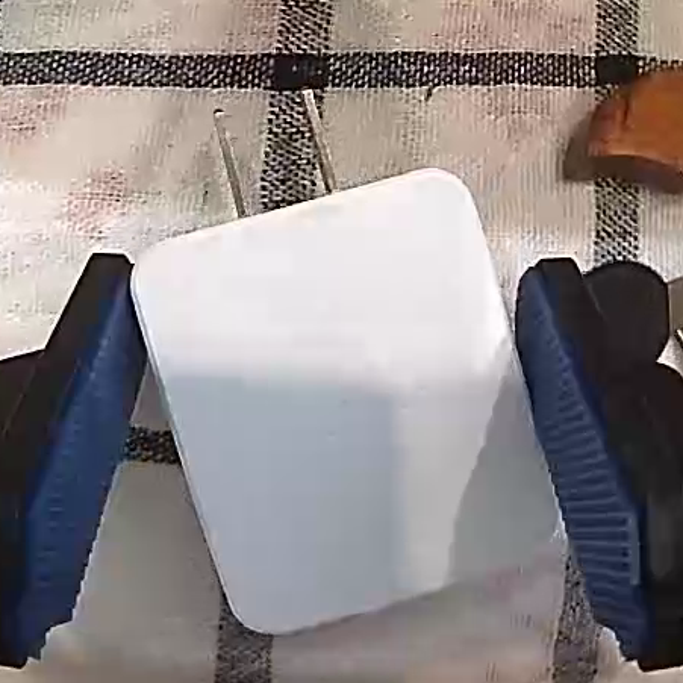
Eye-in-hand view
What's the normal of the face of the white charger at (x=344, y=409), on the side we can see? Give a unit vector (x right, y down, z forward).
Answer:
x=0.02, y=0.25, z=-0.97
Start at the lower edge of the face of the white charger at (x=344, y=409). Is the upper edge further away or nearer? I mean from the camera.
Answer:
nearer
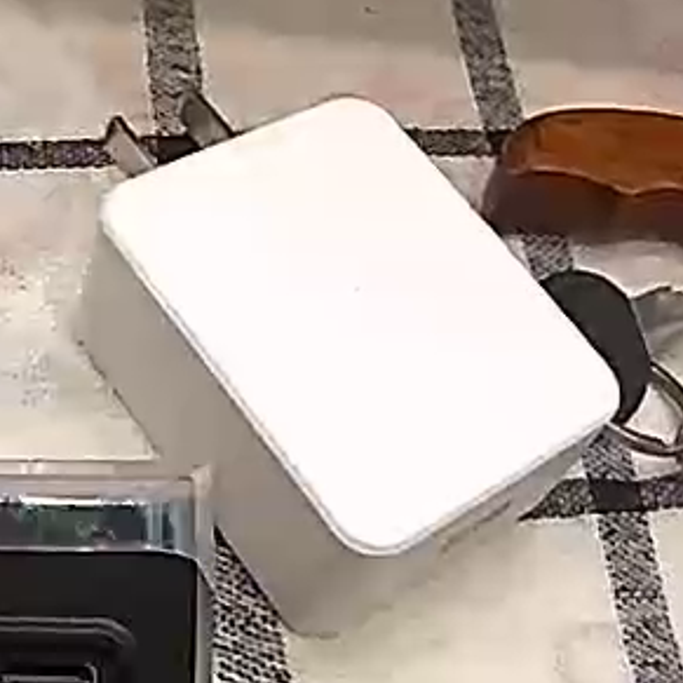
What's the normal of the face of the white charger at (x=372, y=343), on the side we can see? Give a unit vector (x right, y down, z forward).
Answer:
x=0.28, y=-0.55, z=-0.79
